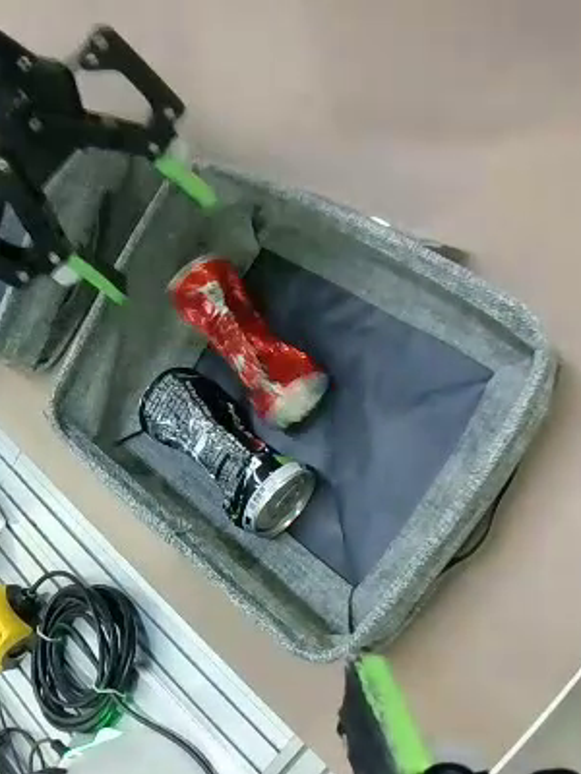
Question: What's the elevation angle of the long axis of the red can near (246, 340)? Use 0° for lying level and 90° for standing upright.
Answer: 4°

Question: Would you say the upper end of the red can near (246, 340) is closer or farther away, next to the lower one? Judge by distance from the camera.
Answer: farther away

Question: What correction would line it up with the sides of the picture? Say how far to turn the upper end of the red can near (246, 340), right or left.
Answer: turn it 38° right

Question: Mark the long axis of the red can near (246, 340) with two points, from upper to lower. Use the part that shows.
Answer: (185, 265) and (305, 417)

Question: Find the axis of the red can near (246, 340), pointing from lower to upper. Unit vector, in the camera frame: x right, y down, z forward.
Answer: (-0.57, -0.73, 0.38)

